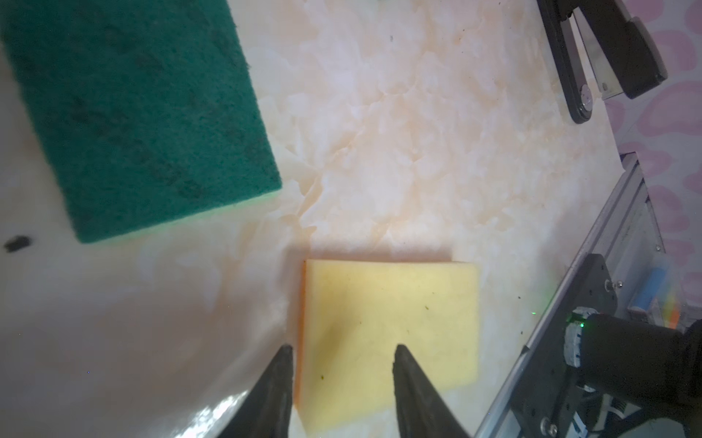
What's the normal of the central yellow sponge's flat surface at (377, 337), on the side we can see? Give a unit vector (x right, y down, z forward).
x=0.47, y=-0.02, z=-0.88
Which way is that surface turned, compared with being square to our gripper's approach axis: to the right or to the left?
right
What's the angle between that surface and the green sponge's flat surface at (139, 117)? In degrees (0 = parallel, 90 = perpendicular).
1°
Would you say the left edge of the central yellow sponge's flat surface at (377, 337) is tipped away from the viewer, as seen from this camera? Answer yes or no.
no
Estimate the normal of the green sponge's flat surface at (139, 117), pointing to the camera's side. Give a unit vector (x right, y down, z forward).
x=0.47, y=-0.04, z=-0.88
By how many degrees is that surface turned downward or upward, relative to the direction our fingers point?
29° up
